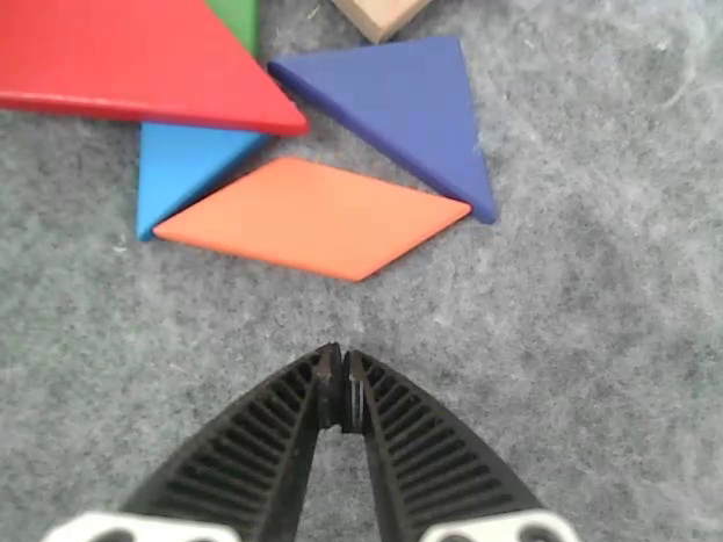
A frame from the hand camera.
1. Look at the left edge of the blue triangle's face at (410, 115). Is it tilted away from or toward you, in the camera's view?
toward me
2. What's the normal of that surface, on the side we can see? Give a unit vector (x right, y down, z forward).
x=0.19, y=-0.06, z=-0.98
